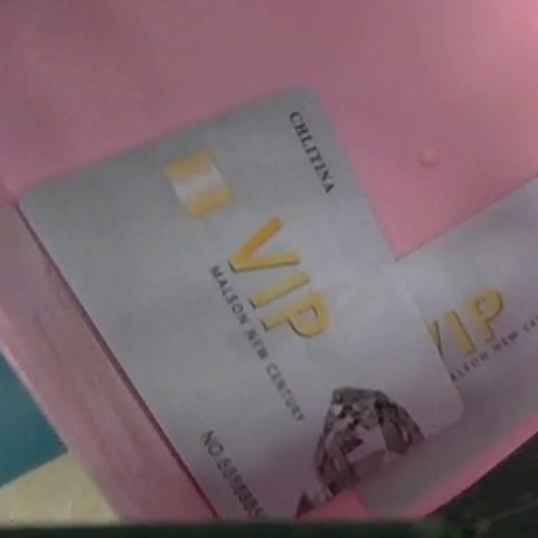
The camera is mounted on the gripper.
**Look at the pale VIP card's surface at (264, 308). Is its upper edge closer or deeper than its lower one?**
closer

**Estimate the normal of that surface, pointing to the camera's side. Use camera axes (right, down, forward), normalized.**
[0.19, 0.20, -0.96]

